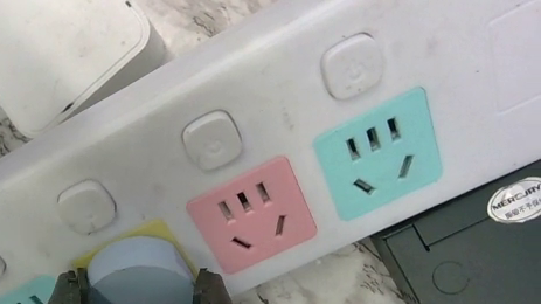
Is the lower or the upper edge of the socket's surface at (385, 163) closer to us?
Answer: upper
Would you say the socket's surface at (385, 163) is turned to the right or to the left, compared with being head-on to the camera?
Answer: right
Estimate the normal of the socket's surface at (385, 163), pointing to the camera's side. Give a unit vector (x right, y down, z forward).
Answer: x=0.26, y=0.40, z=-0.88
